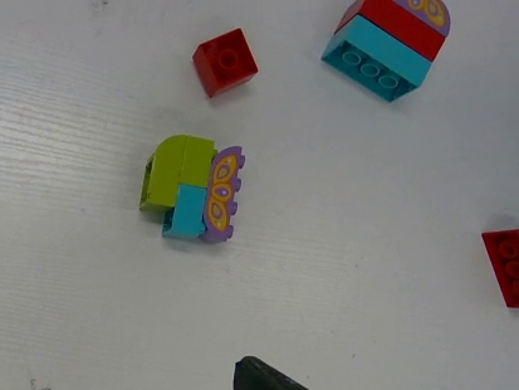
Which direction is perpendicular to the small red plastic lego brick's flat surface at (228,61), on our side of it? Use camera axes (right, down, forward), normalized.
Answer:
[0.40, -0.08, -0.91]
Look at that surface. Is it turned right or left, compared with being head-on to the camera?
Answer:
right
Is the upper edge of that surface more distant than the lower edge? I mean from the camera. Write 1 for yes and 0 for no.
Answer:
1
